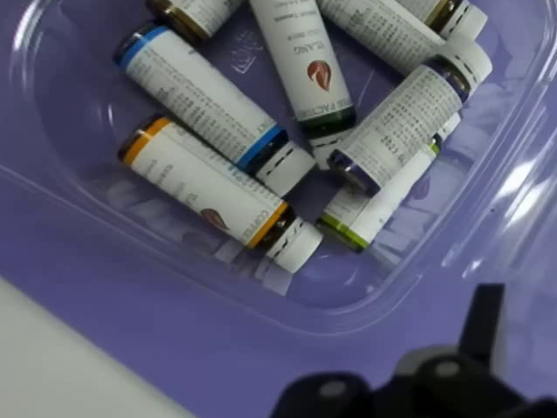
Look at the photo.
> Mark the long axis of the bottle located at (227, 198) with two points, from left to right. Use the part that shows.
(132, 134) and (311, 255)
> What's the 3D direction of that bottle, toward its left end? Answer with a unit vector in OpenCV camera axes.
x=-0.80, y=-0.60, z=-0.02
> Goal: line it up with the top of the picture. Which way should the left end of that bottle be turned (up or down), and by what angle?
Turn it 34° down.
